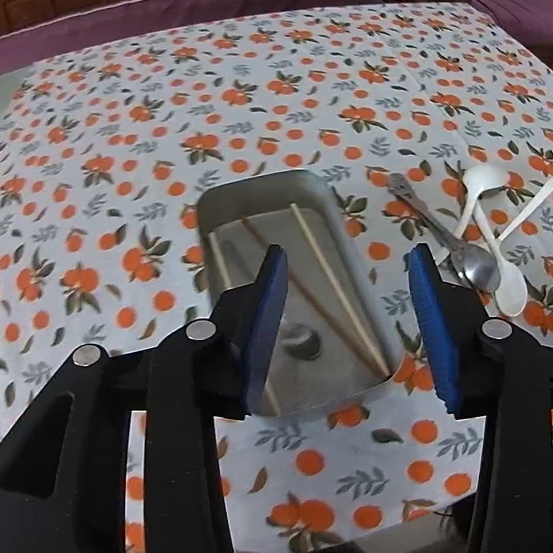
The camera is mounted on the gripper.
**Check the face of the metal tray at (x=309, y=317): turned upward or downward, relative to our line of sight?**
Up

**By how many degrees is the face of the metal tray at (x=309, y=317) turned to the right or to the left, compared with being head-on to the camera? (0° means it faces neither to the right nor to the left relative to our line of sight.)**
0 degrees

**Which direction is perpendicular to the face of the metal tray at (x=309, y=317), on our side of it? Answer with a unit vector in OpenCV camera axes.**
x=-0.07, y=-0.47, z=-0.88

